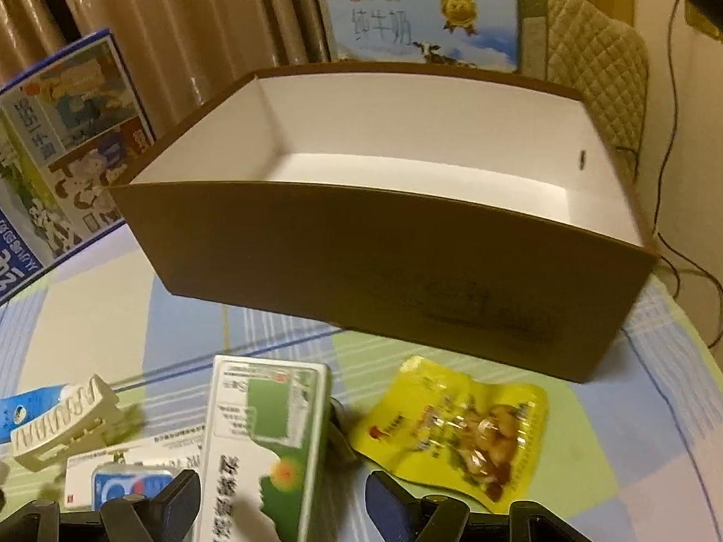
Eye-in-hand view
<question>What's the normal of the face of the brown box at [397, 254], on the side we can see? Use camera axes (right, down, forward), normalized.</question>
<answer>(-0.28, 0.70, -0.66)</answer>
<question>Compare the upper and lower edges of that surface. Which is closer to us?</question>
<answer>The upper edge</answer>
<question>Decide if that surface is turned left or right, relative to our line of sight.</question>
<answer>Left</answer>
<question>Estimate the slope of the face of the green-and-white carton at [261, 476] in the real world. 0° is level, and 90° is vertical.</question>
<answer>23 degrees</answer>
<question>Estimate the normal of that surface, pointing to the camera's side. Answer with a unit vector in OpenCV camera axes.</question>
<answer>(-0.03, -0.39, -0.92)</answer>
